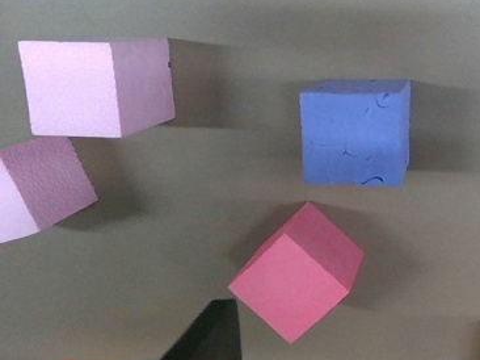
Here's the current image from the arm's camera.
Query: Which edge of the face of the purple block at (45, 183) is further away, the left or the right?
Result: Right
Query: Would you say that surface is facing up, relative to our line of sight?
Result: Yes
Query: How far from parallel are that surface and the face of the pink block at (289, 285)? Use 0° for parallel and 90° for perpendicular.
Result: 90°
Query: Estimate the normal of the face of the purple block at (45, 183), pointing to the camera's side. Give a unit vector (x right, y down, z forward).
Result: (0.85, -0.28, -0.45)
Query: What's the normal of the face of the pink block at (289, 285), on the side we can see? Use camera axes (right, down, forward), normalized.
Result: (-0.37, 0.28, -0.89)
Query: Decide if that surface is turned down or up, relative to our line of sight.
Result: Down
